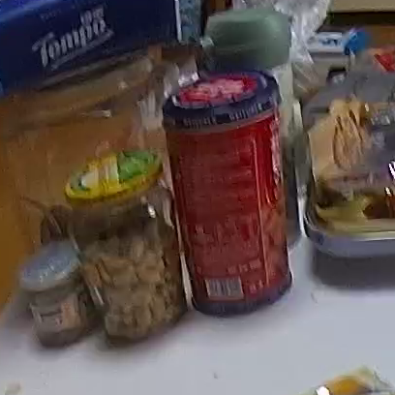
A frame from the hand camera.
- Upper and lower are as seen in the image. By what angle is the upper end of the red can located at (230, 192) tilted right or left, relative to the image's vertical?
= Left by 7°
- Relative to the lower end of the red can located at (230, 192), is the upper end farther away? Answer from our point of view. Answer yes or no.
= No
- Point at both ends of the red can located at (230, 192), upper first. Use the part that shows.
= (219, 71) and (247, 313)
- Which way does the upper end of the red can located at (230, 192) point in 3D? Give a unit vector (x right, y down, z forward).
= x=-0.18, y=-0.89, z=-0.41
